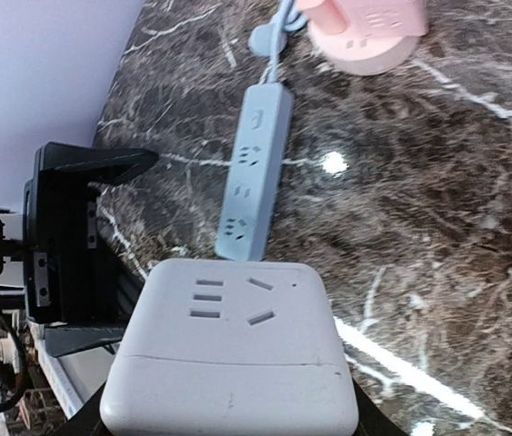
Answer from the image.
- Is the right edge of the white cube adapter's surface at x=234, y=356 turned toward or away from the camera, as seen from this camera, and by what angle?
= 1° away.
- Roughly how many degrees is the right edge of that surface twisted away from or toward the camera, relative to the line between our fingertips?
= 1° away.
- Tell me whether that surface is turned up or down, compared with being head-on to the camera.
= Up.
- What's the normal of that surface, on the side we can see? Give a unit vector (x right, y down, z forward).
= [0.04, -0.87, -0.49]
